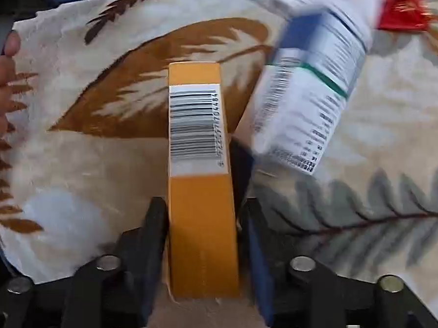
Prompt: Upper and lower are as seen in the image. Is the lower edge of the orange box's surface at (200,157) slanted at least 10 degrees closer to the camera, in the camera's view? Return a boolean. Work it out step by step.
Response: Normal (right, down, forward): x=0.04, y=-0.35, z=-0.93
Result: True

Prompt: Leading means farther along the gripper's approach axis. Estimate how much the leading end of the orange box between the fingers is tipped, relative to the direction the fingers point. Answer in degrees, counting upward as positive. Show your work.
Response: Ends: upper (195,60); lower (205,299)
Axis, lower to upper (right, down, forward): x=-0.06, y=-0.94, z=0.34
Fingers: x=-0.05, y=-0.37, z=0.93
Result: 48

